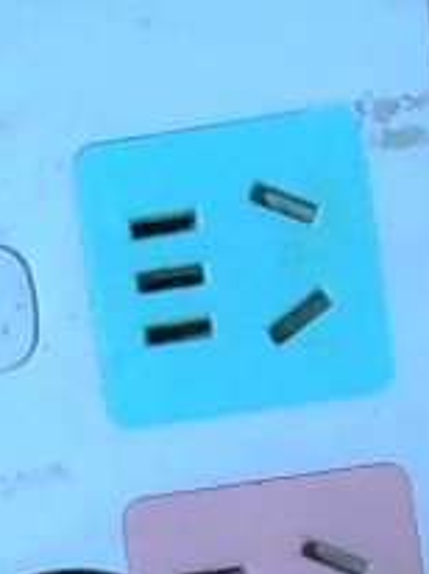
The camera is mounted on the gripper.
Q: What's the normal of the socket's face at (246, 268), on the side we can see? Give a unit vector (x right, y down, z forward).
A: [-0.01, -0.31, -0.95]
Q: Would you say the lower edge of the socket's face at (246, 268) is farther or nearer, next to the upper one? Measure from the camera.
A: nearer
